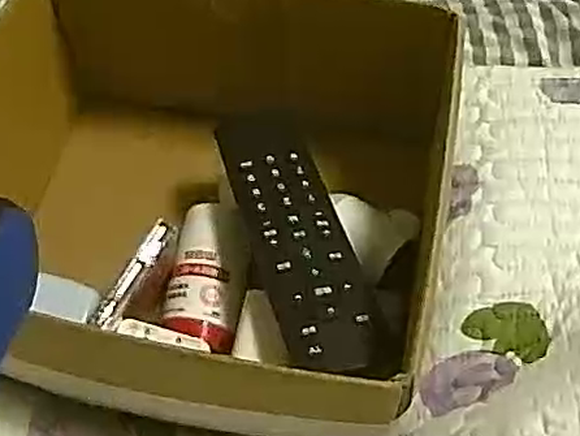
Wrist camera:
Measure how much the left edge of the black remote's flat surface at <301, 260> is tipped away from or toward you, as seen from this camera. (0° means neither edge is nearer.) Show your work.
Normal (right, down, forward): [-0.03, -0.64, -0.76]
Result: 2 deg away
